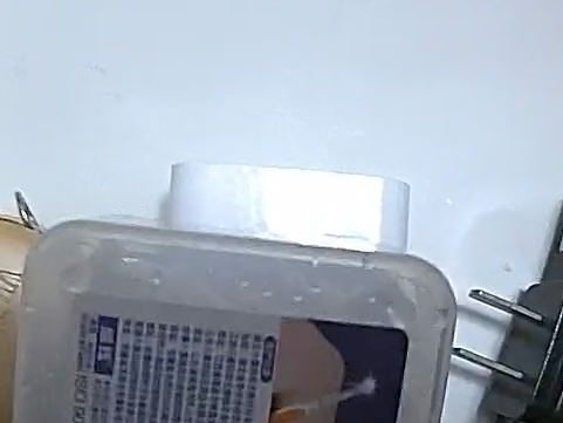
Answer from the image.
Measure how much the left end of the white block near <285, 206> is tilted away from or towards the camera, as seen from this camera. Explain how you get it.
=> Ends: left <163, 197>; right <408, 216>
Axis, right to left (right, down, forward): (-0.99, -0.08, -0.07)
Result: 4 deg towards the camera
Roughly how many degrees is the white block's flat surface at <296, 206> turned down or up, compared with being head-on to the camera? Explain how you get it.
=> Normal (right, down, forward): (0.08, -0.13, -0.99)
Result: 8 deg up
